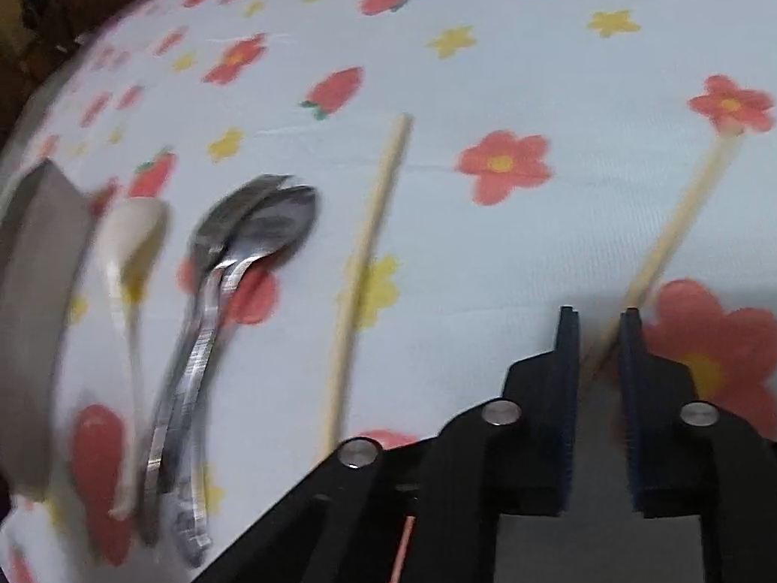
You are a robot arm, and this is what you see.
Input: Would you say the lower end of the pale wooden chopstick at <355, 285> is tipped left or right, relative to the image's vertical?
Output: Left
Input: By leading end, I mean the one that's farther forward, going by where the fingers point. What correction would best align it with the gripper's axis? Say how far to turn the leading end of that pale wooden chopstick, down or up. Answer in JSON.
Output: {"turn": "down", "degrees": 41}
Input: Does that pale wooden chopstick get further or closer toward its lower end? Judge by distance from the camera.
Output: Closer
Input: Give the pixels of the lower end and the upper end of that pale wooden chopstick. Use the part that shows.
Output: <327, 460> and <406, 113>
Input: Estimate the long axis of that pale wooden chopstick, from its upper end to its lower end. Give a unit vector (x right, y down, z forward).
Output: [-0.20, 0.91, -0.37]
